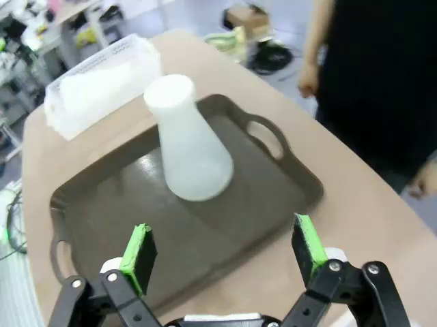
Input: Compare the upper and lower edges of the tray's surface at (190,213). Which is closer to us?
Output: lower
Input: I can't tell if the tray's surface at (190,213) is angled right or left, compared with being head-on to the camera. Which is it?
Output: left
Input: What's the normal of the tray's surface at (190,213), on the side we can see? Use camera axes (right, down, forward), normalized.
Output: x=-0.16, y=-0.54, z=-0.83
